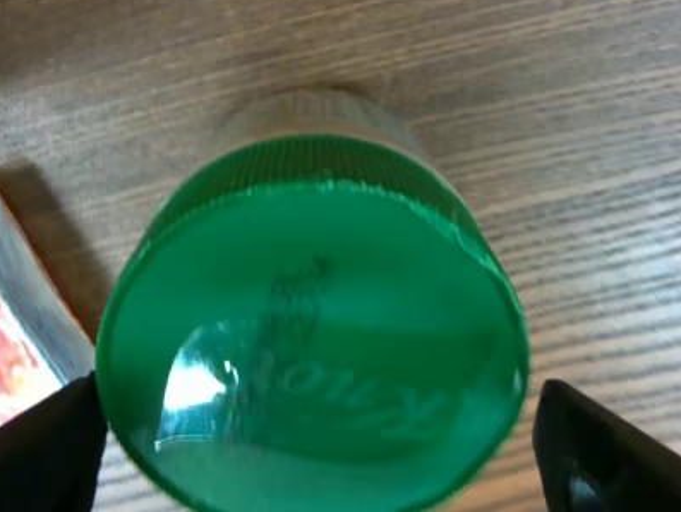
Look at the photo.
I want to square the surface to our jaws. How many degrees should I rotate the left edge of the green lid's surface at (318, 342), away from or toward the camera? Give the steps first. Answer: Normal (right, down, forward): (0.04, 0.34, -0.94)
Line between the fingertips: (1.00, 0.00, 0.03)
Result: Turn it away from the camera by 1°
